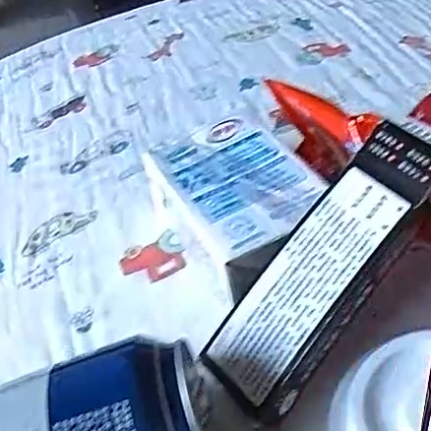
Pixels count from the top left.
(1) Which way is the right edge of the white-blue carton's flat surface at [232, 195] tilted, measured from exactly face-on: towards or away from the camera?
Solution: Towards
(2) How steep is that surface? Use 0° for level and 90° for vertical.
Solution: 1°
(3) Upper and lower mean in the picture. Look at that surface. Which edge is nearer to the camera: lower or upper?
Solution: Lower
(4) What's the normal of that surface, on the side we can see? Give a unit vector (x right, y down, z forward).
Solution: [-0.19, -0.76, -0.62]
